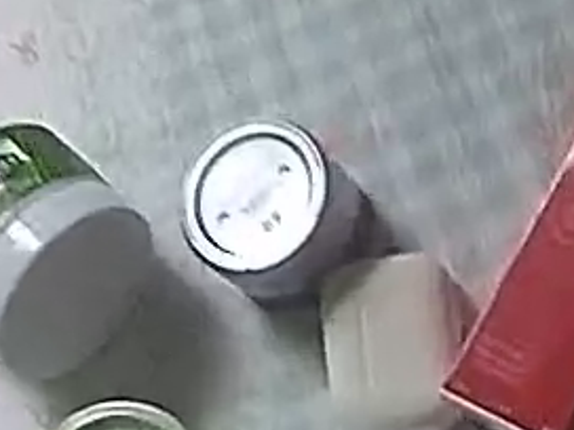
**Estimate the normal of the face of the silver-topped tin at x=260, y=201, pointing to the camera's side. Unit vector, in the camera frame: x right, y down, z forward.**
(-0.38, -0.33, -0.86)

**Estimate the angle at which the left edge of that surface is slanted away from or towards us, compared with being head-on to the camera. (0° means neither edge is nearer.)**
25 degrees away from us.

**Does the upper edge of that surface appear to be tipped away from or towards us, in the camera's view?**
Away from us.

